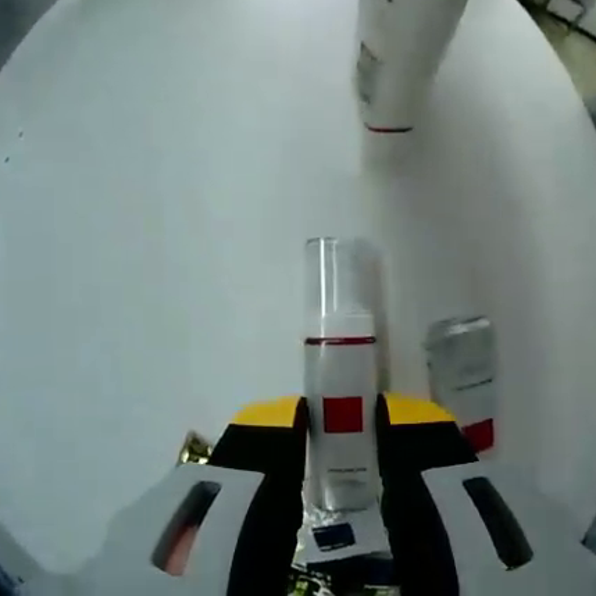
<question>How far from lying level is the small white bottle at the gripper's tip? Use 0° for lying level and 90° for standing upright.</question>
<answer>14 deg</answer>
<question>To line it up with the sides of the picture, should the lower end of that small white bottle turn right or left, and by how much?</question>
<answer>turn it 2 deg left</answer>
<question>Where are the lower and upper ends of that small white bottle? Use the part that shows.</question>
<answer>343,510 and 336,237</answer>
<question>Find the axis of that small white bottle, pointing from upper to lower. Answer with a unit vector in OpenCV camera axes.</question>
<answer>[-0.02, 0.96, -0.29]</answer>
